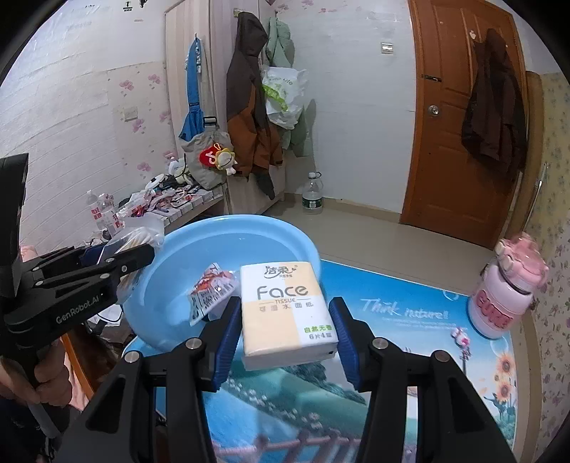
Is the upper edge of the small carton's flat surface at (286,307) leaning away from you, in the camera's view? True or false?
true

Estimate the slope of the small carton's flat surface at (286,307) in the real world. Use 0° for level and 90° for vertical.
4°

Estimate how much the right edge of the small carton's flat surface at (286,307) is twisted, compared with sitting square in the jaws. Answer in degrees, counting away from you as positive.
1

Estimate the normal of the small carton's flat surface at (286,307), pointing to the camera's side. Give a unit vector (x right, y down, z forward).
[0.02, -0.83, -0.56]

